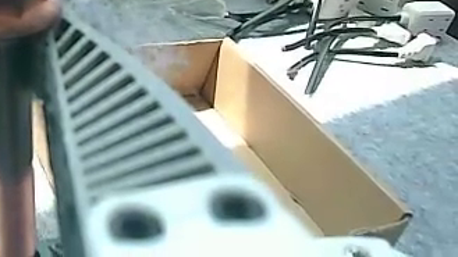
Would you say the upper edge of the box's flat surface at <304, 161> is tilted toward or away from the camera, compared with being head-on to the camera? toward
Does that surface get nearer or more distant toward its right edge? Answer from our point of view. nearer
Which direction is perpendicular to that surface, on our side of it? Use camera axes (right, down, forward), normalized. (-0.76, 0.13, -0.64)
